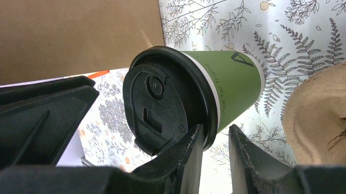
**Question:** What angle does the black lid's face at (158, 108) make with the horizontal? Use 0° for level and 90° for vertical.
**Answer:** 4 degrees

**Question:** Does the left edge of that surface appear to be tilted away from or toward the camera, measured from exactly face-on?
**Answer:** Away

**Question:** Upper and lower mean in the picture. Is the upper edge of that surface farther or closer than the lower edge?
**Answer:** Closer

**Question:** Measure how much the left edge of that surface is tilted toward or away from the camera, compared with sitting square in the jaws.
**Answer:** 34 degrees away

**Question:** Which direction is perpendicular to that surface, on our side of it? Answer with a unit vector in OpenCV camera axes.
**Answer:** [-0.71, 0.30, -0.64]

